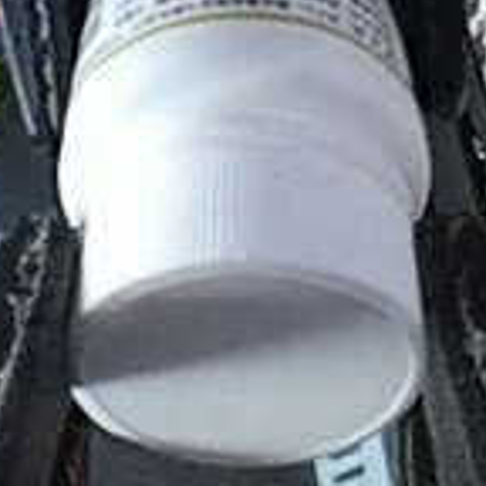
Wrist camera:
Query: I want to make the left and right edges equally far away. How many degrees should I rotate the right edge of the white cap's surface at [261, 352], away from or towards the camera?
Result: Turn it 1° towards the camera
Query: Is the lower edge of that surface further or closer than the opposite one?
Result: Further
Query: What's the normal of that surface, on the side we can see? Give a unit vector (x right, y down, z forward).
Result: x=0.00, y=0.68, z=-0.73
